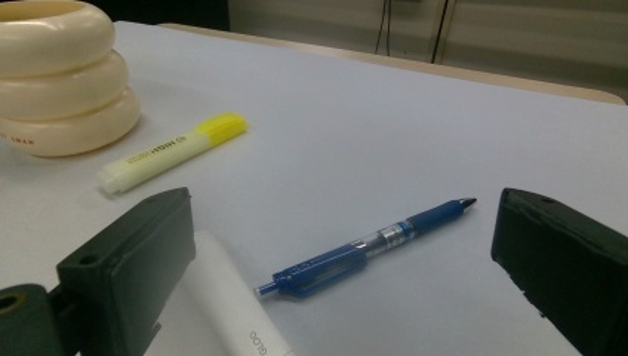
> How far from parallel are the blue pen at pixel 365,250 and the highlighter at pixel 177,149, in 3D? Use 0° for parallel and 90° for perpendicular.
24 degrees
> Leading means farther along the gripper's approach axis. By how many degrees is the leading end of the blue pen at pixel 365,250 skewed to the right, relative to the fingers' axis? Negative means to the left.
64
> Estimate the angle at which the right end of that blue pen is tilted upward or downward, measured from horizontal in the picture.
26 degrees up
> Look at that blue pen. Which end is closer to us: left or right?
left
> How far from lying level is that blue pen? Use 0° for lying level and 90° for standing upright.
1 degree
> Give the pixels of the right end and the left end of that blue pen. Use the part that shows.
475,197 and 259,301
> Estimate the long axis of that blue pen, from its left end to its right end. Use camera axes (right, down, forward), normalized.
(0.88, -0.31, 0.36)
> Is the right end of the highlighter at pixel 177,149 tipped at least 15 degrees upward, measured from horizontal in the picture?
yes
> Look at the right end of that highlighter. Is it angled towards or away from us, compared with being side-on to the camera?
away
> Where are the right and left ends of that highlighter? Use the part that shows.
243,116 and 101,187
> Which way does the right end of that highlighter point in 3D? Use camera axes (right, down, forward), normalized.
(0.62, -0.49, 0.62)
